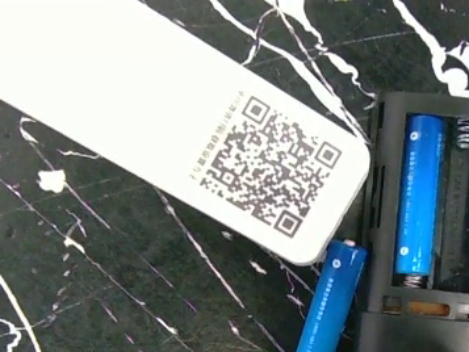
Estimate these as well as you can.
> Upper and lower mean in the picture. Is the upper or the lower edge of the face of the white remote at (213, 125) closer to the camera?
The lower edge
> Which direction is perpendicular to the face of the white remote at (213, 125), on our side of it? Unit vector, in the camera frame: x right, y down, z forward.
x=-0.07, y=-0.24, z=-0.97
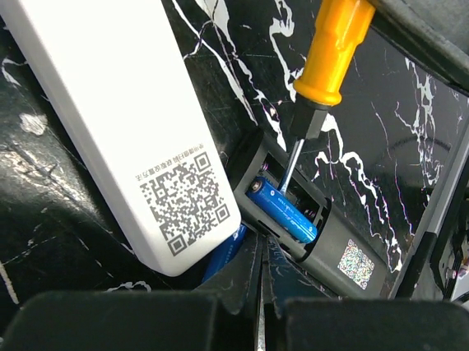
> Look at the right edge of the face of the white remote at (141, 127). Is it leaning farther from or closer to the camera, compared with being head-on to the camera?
Farther from the camera
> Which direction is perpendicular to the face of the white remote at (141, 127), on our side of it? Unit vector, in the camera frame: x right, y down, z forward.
x=0.61, y=0.02, z=-0.79
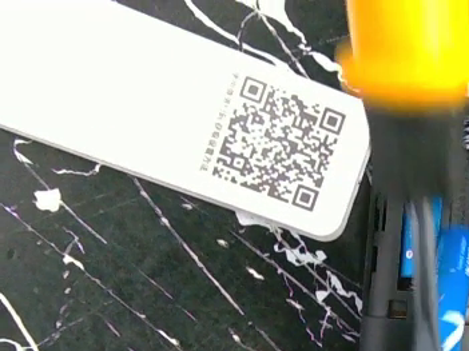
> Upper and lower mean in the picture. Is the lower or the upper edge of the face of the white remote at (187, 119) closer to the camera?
The lower edge
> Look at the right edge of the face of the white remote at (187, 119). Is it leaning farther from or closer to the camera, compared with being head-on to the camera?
Closer to the camera
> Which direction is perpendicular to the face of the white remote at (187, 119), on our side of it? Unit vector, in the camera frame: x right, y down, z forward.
x=-0.23, y=-0.19, z=-0.95
